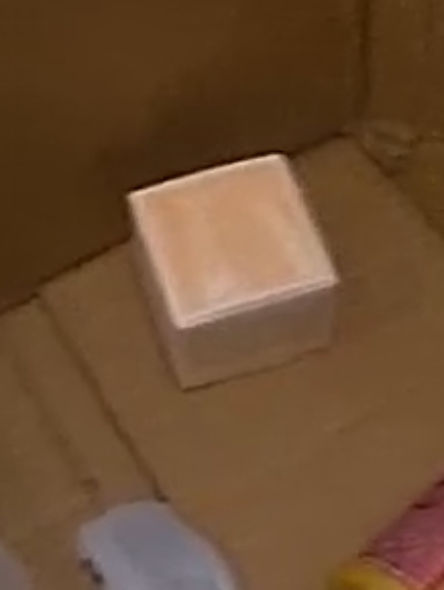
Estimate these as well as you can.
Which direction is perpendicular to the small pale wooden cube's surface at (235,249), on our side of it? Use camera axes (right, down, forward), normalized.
[-0.03, -0.47, -0.88]
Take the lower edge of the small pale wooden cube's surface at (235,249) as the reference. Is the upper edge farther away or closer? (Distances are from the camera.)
farther away
